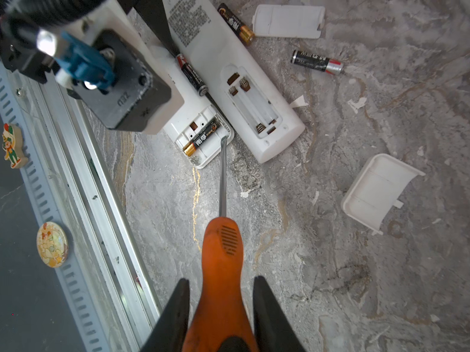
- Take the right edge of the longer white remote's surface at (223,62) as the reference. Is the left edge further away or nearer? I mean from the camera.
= further away
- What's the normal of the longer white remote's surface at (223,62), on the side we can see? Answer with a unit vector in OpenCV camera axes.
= x=-0.20, y=0.05, z=-0.98
